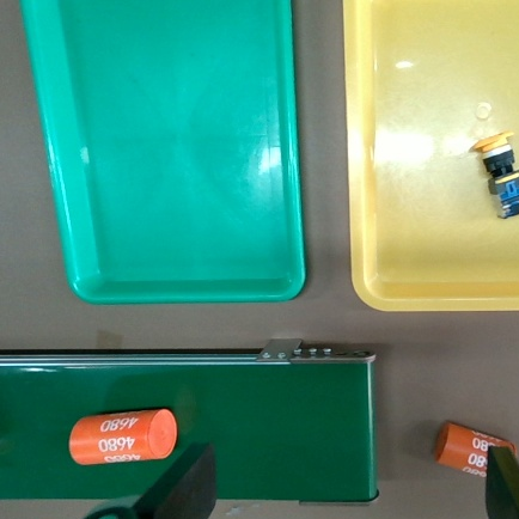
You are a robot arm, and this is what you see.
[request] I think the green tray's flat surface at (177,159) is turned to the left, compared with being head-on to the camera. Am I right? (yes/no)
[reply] yes
